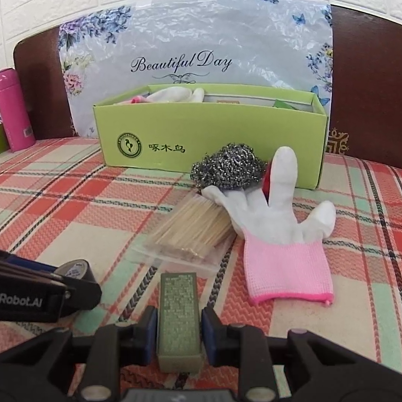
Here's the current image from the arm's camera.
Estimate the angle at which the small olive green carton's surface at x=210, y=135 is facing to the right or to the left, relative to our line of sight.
Left by 16°.
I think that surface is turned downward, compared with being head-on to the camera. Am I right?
Yes.
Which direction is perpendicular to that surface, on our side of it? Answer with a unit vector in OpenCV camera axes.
[-0.30, 0.53, -0.79]
